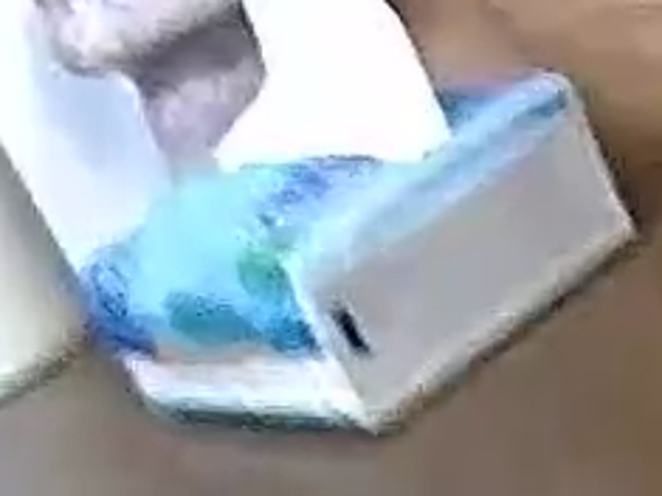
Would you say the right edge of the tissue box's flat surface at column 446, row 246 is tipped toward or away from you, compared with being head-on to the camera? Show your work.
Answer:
Normal (right, down, forward): x=0.48, y=-0.03, z=-0.88
Result: Away
